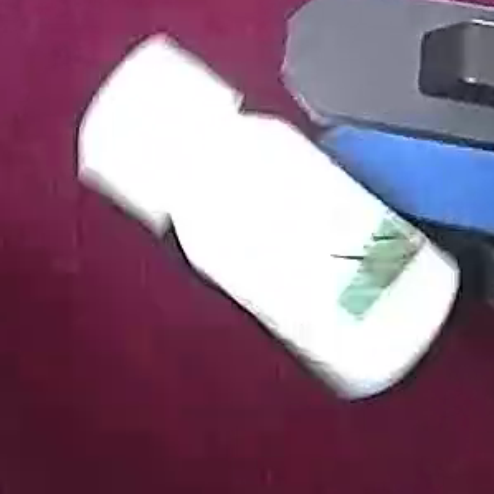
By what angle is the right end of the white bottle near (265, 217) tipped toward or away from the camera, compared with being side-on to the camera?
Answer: 0 degrees
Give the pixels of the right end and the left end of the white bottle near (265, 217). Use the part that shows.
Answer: (420, 357) and (102, 85)
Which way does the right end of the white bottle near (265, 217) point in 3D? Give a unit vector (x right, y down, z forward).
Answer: x=0.77, y=0.64, z=0.00
